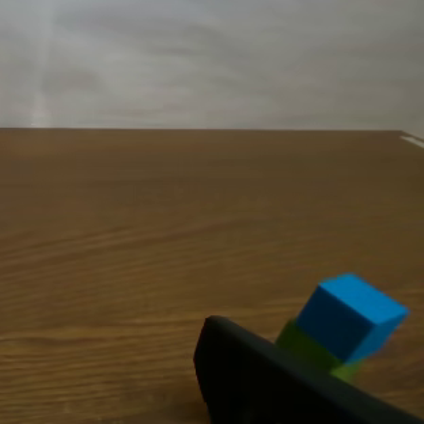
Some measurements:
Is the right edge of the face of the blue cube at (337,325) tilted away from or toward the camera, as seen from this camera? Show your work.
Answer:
Normal (right, down, forward): (-0.65, 0.14, -0.75)
Result: toward the camera
